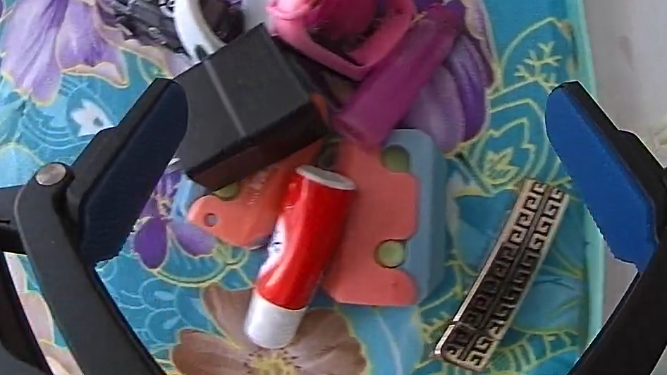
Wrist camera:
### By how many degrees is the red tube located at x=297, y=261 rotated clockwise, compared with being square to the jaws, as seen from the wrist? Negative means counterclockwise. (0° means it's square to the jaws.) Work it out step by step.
Ends: upper x=331, y=172; lower x=263, y=347
Axis, lower to upper (right, down, forward): x=0.33, y=-0.92, z=-0.23
Fingers: x=0.05, y=-0.72, z=0.69
Result: 22

